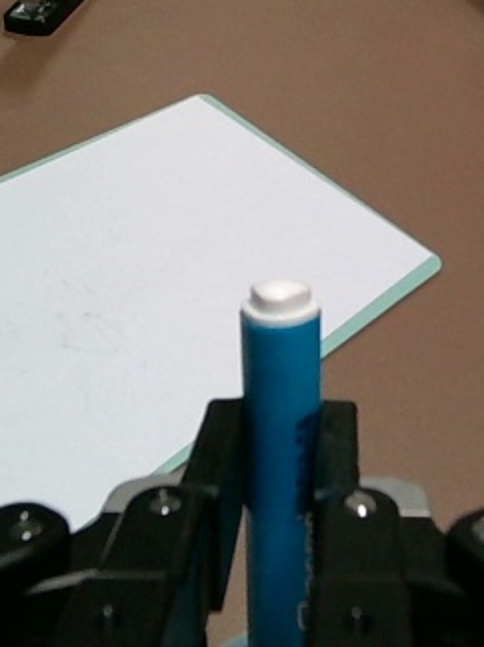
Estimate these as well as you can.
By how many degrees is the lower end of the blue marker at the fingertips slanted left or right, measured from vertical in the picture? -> 2° left.
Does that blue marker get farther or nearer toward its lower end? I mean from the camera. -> Farther.
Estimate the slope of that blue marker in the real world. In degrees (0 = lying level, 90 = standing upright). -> 60°.
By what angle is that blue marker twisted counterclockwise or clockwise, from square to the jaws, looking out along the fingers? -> 3° clockwise.
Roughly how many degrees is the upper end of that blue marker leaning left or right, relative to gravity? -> 2° left.
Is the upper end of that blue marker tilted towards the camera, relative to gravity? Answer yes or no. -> No.
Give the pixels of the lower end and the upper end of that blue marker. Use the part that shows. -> (273,646) and (287,281)
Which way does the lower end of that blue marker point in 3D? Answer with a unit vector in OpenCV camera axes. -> x=-0.02, y=0.94, z=0.33
